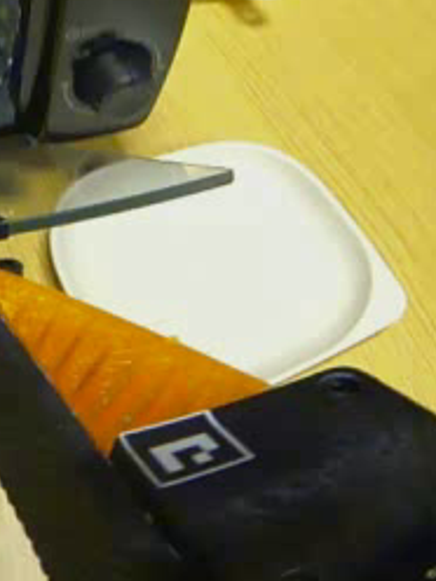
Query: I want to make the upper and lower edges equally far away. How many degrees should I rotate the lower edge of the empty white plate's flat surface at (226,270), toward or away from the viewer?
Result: Turn it away from the viewer by 30°.
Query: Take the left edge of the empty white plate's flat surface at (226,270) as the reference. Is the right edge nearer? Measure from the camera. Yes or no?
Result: No.
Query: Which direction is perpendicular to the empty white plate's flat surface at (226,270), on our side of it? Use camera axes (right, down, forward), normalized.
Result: x=0.30, y=-0.46, z=-0.84
